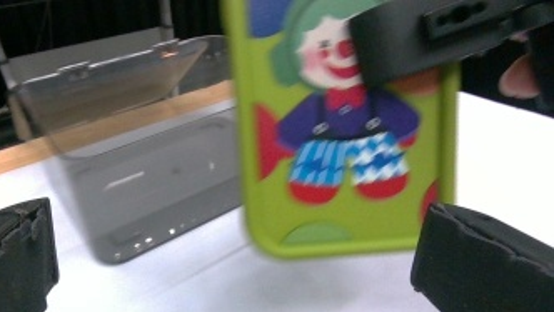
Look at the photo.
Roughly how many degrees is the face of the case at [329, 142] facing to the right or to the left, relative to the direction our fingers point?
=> 4° to the left
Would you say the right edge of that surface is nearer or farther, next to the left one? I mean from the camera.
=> farther
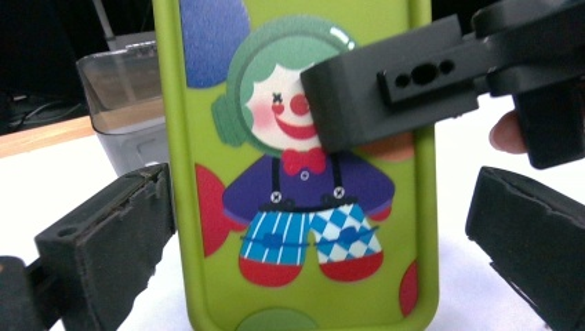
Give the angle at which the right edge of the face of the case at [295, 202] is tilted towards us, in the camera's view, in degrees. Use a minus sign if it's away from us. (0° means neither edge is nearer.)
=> -1
